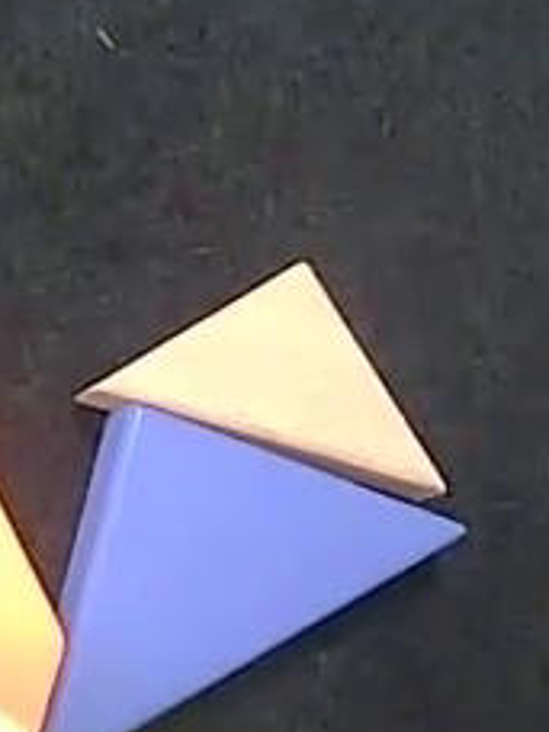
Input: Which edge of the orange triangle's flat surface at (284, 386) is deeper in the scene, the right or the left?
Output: Right
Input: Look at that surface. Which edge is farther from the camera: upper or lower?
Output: Upper
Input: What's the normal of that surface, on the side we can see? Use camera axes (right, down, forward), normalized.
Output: (0.44, -0.21, -0.87)
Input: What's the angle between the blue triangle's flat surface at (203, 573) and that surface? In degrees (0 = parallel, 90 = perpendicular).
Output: 3°
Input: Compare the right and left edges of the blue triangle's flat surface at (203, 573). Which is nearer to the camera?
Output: Left
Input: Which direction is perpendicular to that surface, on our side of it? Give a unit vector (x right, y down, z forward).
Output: (0.48, -0.23, -0.84)
